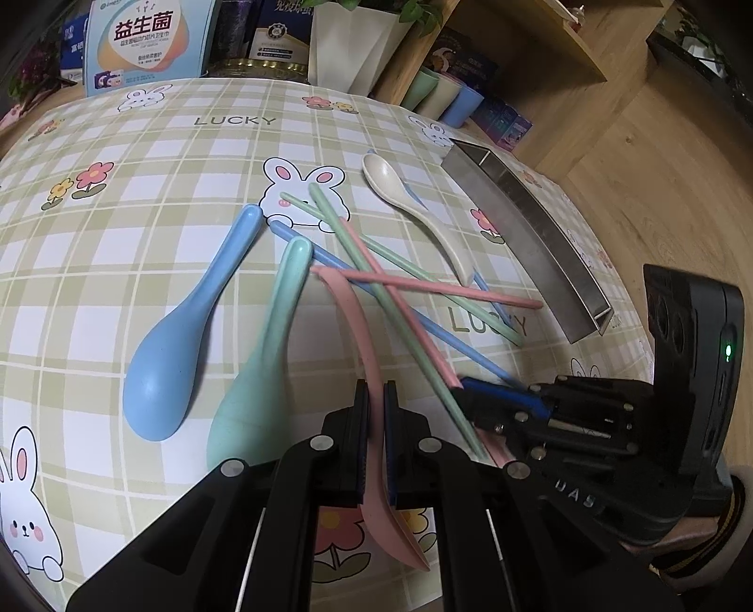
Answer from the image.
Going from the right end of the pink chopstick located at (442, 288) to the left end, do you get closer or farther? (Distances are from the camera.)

Closer.

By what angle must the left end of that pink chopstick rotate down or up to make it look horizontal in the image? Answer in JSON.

{"turn": "down", "degrees": 9}

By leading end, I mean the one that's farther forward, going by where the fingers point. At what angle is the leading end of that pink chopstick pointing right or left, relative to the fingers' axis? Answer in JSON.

{"direction": "right", "degrees": 70}

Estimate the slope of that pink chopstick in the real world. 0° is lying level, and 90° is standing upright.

0°.

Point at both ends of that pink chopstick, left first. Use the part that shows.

(340, 273) and (542, 306)

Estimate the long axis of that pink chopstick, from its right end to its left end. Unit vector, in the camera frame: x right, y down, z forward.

[-0.92, -0.10, -0.39]

